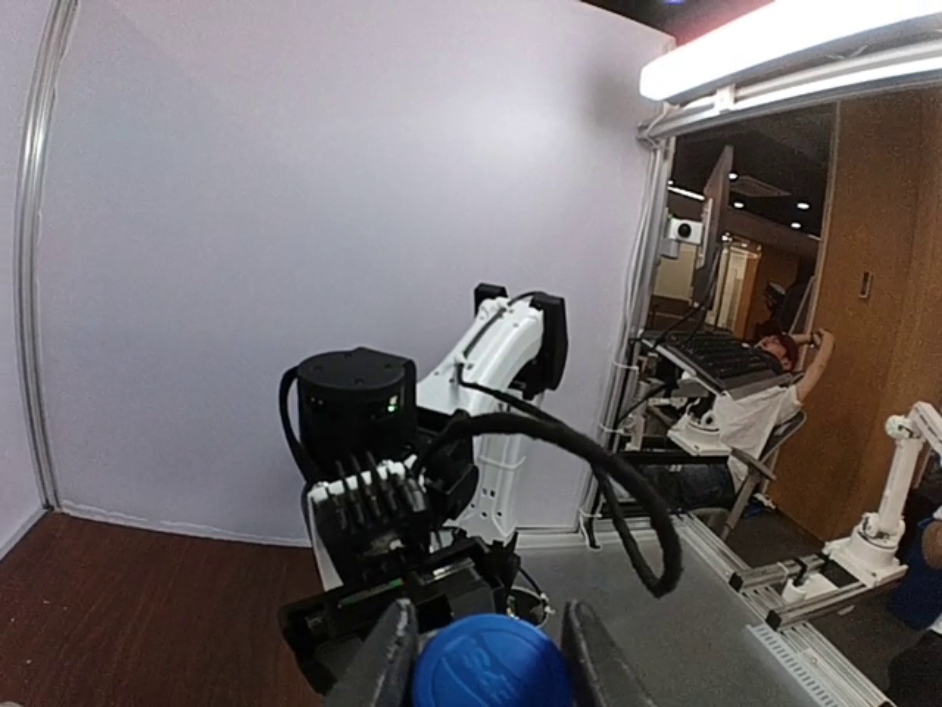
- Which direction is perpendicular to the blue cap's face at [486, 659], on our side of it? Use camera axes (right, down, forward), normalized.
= x=0.05, y=-0.70, z=-0.71
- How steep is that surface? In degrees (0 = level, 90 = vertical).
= 33 deg
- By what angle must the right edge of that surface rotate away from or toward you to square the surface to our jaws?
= turn it 4 deg toward me
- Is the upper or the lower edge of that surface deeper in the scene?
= the upper edge
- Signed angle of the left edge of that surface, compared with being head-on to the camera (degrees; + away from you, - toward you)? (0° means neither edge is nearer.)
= -4
